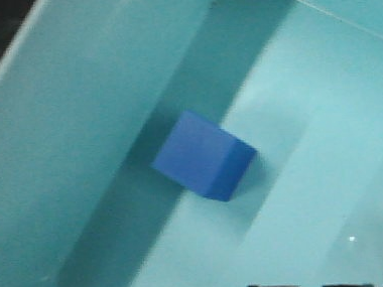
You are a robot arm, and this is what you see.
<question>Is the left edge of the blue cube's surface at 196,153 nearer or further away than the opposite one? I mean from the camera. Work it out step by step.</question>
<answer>Normal (right, down, forward): (-0.38, -0.26, -0.89)
Result: Further away.</answer>
